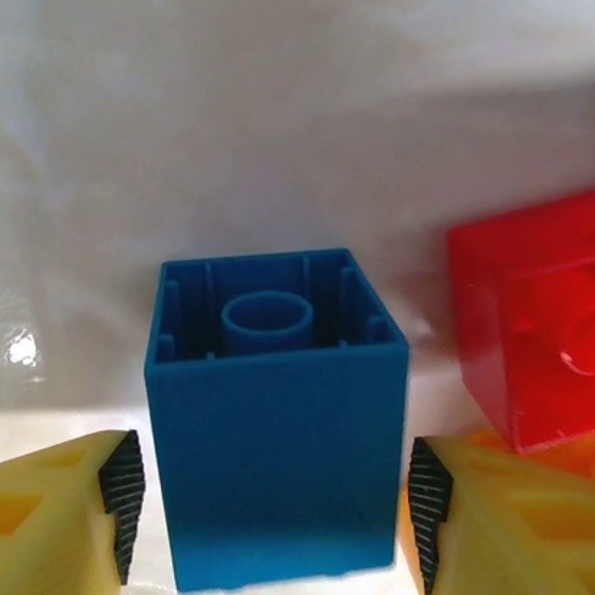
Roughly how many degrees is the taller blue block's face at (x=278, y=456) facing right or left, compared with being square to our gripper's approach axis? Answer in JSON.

{"direction": "right", "degrees": 7}

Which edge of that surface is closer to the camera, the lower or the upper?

upper

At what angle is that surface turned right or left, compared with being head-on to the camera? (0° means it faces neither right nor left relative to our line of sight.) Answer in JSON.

{"direction": "right", "degrees": 9}

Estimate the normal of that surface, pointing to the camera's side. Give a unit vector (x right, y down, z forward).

[0.15, 0.41, -0.90]

